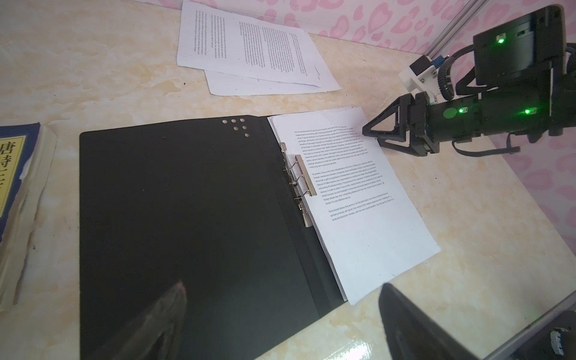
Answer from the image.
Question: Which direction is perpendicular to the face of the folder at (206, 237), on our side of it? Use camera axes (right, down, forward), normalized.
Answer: [0.30, -0.45, -0.84]

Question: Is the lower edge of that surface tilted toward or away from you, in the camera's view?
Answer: toward

